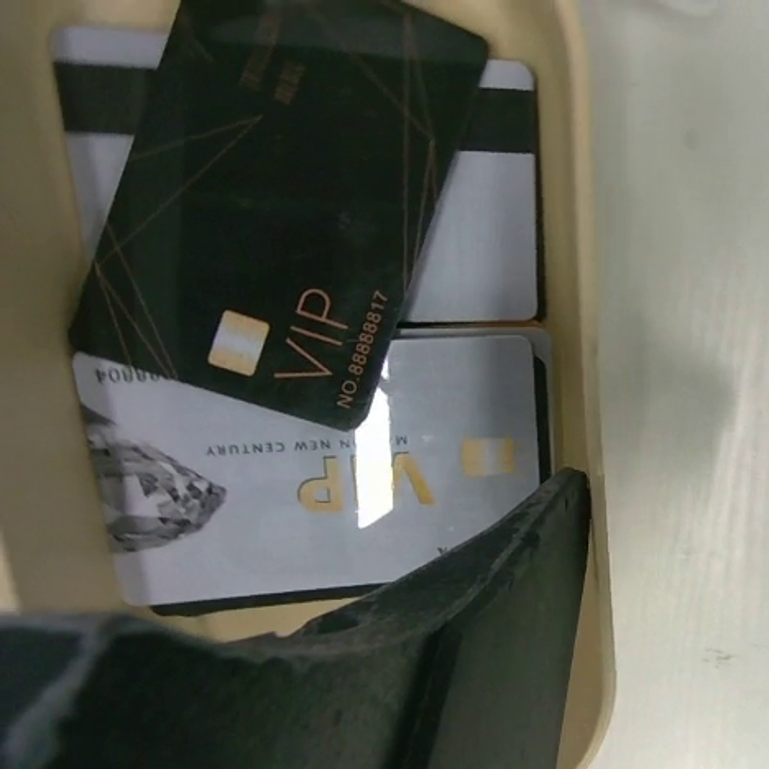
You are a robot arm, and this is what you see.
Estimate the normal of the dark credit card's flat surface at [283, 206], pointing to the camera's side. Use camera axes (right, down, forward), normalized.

[-0.20, 0.21, -0.96]

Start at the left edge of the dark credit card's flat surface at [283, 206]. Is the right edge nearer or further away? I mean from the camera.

nearer

